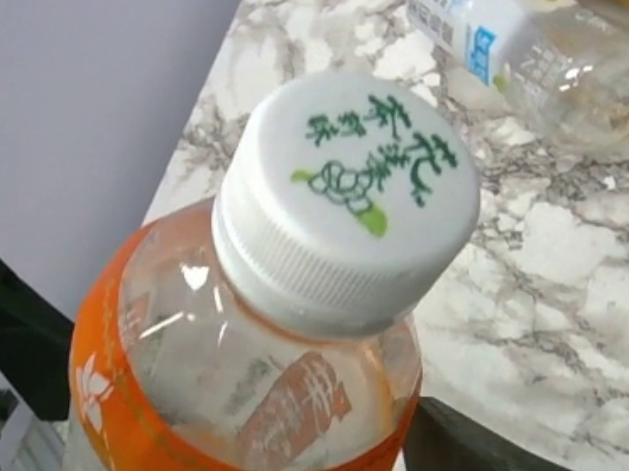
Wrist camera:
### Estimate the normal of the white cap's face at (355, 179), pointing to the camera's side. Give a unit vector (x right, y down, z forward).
x=0.30, y=-0.56, z=-0.77

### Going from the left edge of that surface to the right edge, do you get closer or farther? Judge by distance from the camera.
Farther

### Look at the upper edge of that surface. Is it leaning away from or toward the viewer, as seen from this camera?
Away

